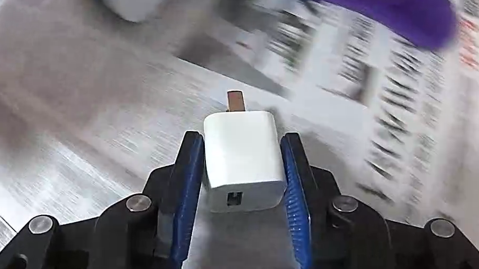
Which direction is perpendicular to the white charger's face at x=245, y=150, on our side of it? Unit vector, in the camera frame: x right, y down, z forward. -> (-0.02, -0.42, -0.91)
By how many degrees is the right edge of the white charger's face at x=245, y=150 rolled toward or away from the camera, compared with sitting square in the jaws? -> 1° toward
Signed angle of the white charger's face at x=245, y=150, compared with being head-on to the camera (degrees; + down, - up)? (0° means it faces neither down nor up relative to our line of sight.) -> -22
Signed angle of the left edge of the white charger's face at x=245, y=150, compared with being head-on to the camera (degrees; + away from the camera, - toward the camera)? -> 0
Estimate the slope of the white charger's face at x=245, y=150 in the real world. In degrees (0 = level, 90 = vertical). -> 4°
